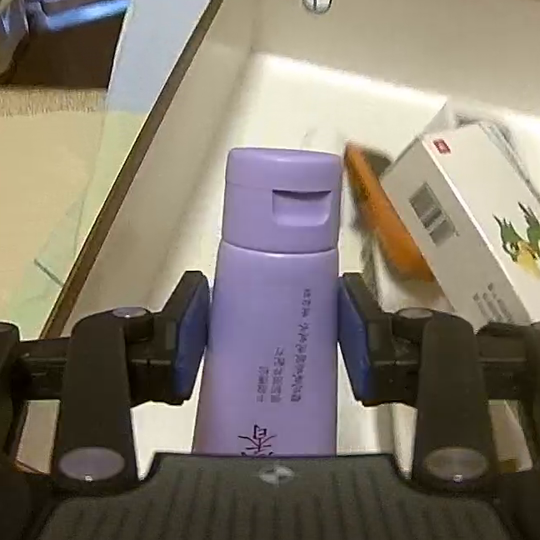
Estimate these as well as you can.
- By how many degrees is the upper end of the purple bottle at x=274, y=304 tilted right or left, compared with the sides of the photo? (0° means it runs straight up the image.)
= Right by 4°
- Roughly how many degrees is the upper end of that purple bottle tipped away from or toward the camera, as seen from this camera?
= Away from the camera by 6°
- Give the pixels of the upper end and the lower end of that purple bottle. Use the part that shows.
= x=285, y=149 and x=262, y=457
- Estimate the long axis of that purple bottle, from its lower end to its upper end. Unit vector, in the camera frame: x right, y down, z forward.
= (0.07, -0.99, 0.15)
